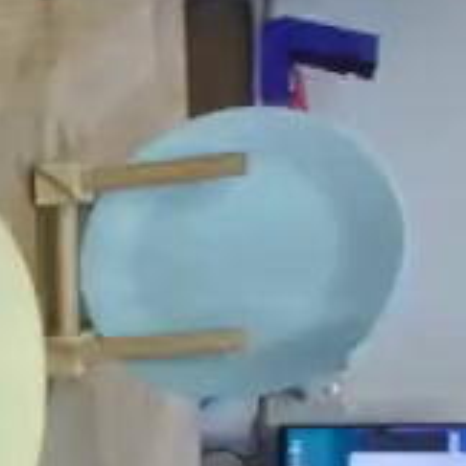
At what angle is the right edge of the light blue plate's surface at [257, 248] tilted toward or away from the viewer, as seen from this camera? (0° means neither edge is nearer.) 6° away
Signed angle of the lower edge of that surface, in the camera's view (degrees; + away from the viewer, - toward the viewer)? -1
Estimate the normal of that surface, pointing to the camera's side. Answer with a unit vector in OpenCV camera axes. (0.08, -0.03, -1.00)
